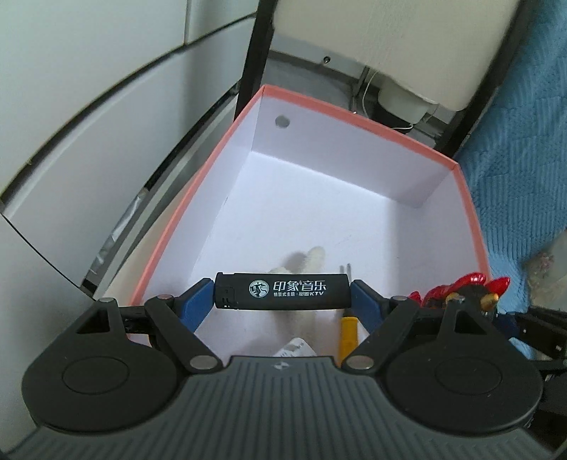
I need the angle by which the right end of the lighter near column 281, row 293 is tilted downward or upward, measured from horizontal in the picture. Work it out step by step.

Ends: right column 350, row 293; left column 212, row 291
Result: Down by 1 degree.

